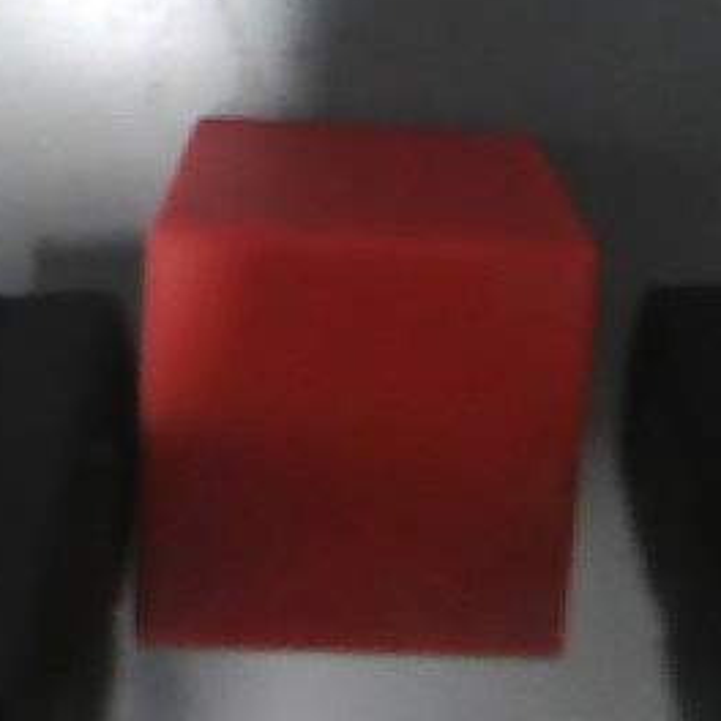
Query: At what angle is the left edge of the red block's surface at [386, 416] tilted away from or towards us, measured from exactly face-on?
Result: 1° towards
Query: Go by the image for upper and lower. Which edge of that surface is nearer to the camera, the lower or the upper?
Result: upper
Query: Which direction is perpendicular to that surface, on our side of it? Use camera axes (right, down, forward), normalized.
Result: x=0.00, y=0.36, z=-0.93
